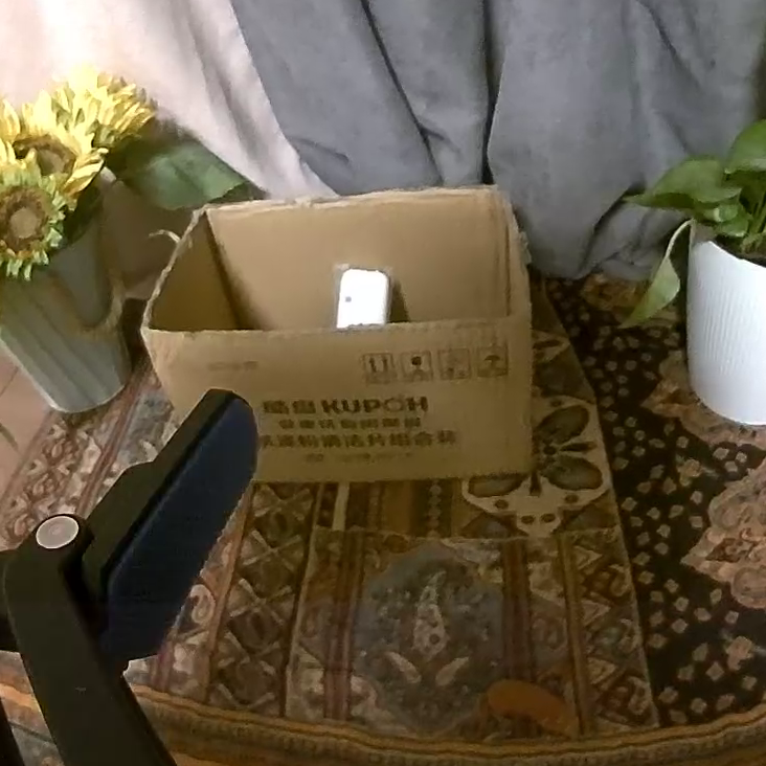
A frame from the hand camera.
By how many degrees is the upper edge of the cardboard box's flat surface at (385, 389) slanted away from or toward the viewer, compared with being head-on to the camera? Toward the viewer by 48°
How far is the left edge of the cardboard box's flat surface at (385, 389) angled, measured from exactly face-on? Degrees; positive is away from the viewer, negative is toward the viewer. 4
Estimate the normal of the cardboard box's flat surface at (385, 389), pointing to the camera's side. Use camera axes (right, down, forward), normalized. (-0.06, 0.73, -0.68)
